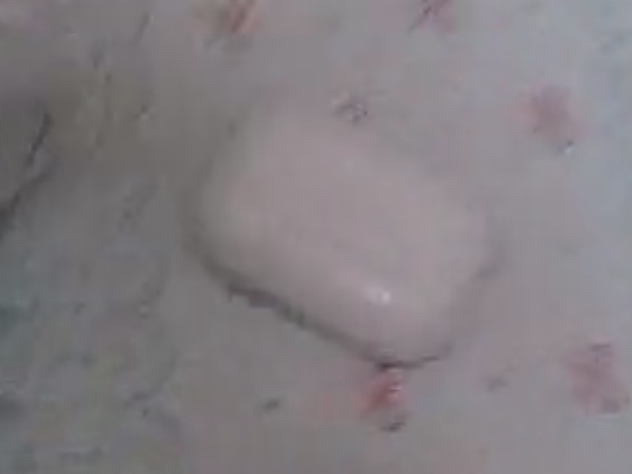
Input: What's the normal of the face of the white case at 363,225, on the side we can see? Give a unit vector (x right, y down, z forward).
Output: (0.18, -0.47, -0.86)
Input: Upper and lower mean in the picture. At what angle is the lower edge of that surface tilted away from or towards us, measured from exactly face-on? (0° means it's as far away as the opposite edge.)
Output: 29° towards
